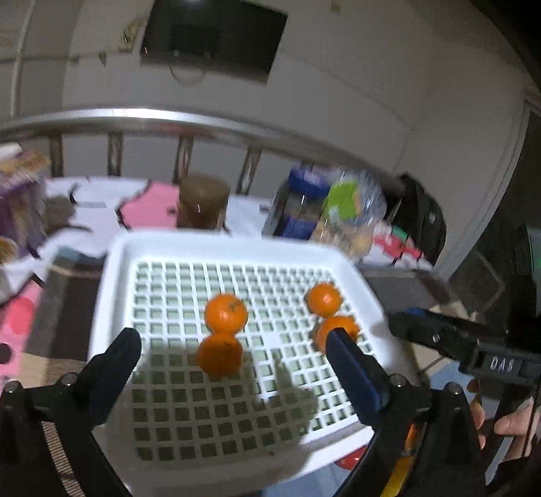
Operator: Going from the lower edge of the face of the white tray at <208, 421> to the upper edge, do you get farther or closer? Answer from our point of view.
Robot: Farther.
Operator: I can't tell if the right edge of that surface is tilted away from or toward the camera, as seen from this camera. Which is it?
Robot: Away.
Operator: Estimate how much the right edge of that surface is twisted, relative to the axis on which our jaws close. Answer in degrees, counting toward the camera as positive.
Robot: -14
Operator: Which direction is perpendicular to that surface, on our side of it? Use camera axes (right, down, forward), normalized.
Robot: (0.35, -0.75, -0.56)
